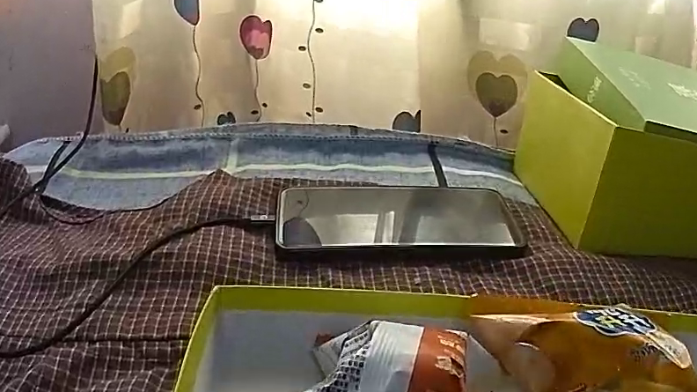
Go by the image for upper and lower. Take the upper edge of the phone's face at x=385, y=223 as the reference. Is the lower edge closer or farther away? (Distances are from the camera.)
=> Closer.
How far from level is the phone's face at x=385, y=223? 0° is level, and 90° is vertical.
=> 0°.
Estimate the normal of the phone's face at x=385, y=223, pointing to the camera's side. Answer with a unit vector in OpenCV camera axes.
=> [0.07, -0.87, -0.49]
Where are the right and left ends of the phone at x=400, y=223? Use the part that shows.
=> x=529, y=226 and x=271, y=224
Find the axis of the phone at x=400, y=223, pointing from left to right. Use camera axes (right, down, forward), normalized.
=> [0.99, 0.01, 0.10]
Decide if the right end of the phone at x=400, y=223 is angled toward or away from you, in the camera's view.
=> Away from me.
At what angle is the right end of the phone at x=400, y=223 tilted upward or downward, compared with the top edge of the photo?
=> 0°.
